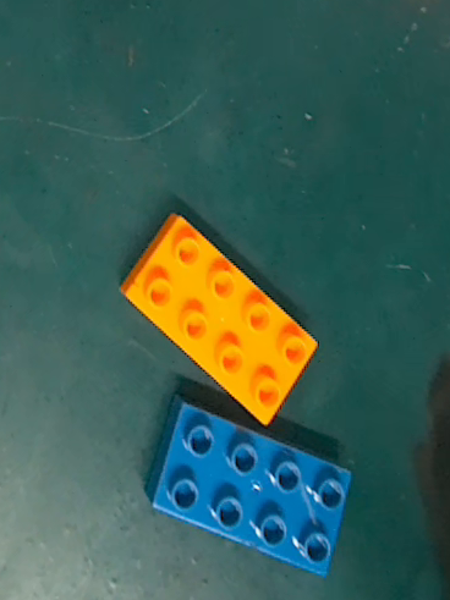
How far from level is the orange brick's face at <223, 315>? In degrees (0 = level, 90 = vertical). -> 0°
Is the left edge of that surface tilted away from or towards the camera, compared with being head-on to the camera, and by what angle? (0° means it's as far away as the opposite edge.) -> towards the camera by 20°
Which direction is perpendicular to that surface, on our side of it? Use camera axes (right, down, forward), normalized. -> (0.33, 0.17, -0.93)
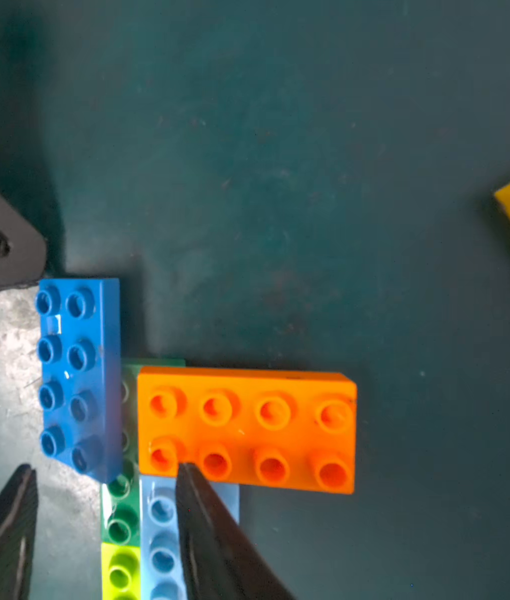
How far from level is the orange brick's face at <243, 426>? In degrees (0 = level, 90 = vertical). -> 3°
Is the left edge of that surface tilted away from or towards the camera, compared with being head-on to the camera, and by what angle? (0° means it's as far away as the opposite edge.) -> towards the camera by 13°
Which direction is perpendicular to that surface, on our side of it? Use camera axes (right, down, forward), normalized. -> (0.26, 0.02, -0.97)
